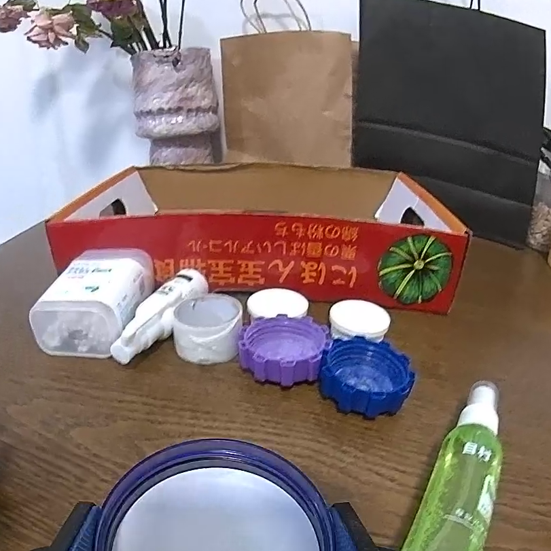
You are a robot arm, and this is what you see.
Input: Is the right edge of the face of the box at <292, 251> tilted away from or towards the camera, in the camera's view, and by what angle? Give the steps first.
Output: Normal (right, down, forward): [-0.03, 0.46, -0.89]
Result: 0°
